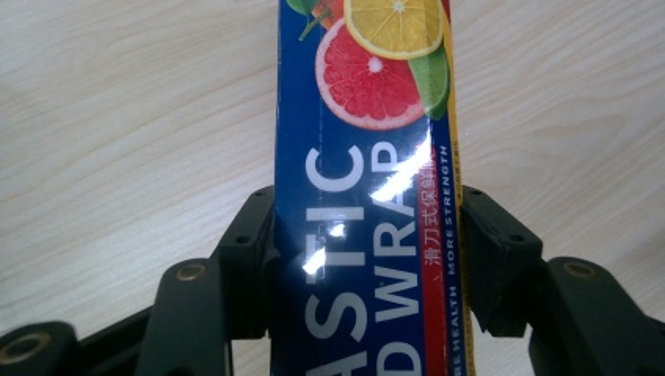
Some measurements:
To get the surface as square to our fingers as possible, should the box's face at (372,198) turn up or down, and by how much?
turn it 27 degrees down
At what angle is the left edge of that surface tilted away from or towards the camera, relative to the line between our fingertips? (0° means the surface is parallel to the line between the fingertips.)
2 degrees away
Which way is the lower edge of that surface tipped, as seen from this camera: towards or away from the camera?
towards
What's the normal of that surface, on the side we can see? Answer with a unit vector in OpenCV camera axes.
[-0.04, -0.17, -0.98]
